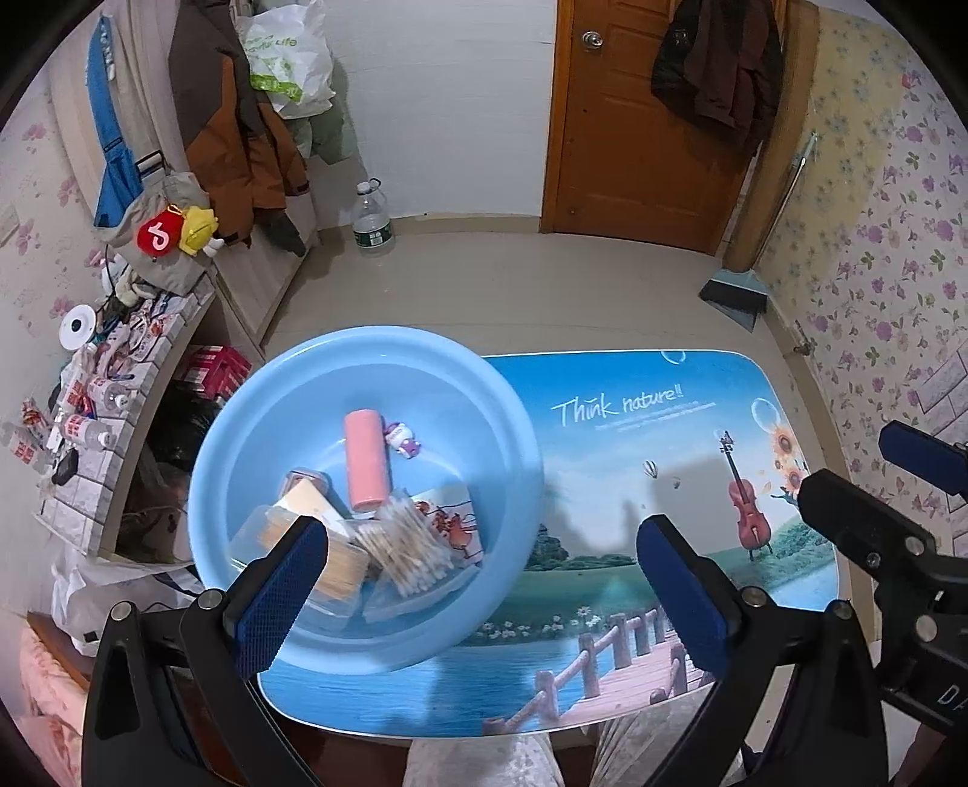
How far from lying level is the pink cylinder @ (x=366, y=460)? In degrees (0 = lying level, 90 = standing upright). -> 3 degrees.
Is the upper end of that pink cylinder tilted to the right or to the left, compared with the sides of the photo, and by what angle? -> To the left by 4 degrees.
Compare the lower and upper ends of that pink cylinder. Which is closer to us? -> The lower end.
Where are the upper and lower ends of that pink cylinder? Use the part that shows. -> (x=364, y=409) and (x=370, y=511)
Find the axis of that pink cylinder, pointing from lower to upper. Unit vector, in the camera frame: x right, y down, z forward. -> x=-0.20, y=-0.82, z=0.54
